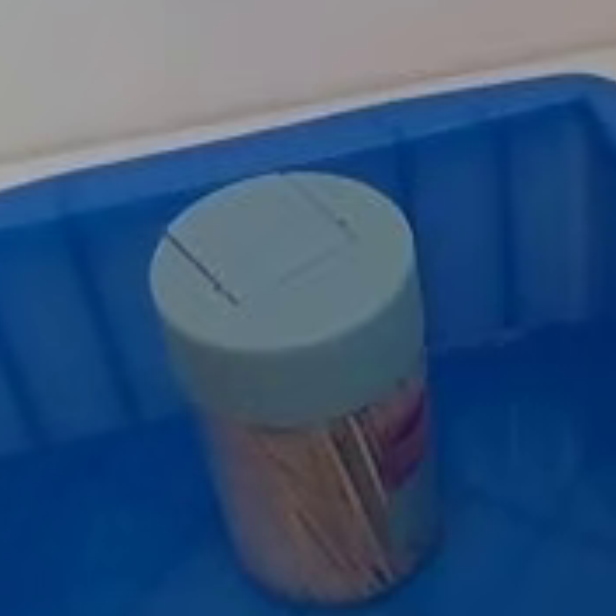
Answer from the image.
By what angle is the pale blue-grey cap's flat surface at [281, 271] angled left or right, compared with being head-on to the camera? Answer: Left by 9 degrees.
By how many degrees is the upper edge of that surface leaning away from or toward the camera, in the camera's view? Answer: Away by 47 degrees.
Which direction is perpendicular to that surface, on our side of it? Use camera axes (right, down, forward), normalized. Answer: [-0.09, -0.71, -0.70]
